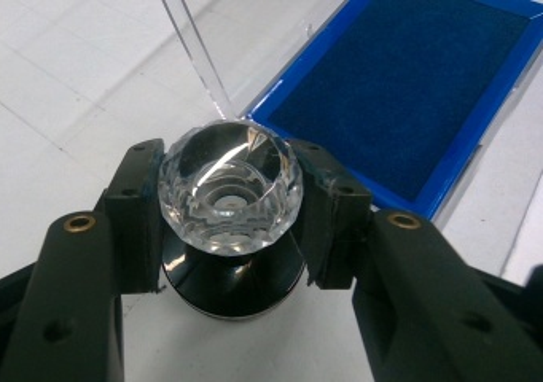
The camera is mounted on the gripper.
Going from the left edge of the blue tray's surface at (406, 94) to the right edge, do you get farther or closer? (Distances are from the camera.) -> Farther.
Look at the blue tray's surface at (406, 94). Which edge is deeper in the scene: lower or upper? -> The upper edge.
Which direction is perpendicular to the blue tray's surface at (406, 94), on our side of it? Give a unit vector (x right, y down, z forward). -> x=0.07, y=-0.42, z=-0.90
